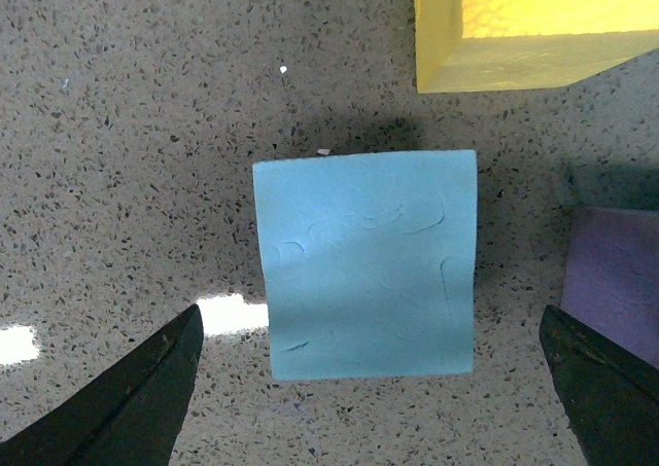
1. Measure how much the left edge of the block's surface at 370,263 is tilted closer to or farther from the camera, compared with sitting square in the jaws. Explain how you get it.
Normal (right, down, forward): x=-0.03, y=0.13, z=-0.99
Line between the fingertips: x=1.00, y=0.02, z=0.00
Result: 2 degrees farther from the camera
